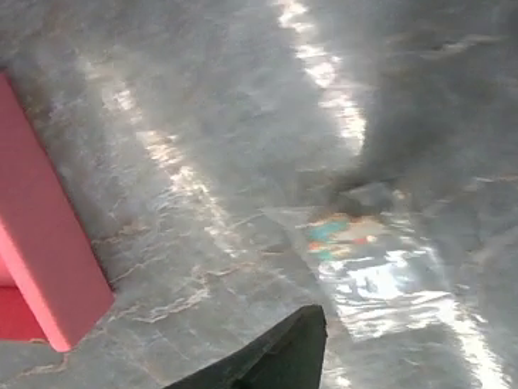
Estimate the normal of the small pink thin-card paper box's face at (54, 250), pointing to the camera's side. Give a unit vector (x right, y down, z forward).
x=0.92, y=0.00, z=-0.39
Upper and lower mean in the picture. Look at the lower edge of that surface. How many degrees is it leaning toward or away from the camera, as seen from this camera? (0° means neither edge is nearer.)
2 degrees away
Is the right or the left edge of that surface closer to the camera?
Left
